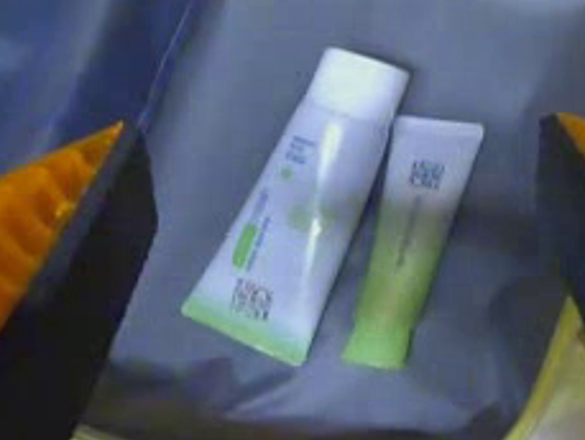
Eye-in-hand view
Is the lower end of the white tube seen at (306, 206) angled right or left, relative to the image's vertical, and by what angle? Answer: 21° left
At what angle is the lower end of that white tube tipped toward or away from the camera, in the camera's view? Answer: 11° away
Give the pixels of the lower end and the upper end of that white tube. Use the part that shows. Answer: (248, 354) and (361, 54)
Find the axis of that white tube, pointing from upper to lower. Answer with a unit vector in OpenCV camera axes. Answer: x=-0.29, y=0.93, z=0.20
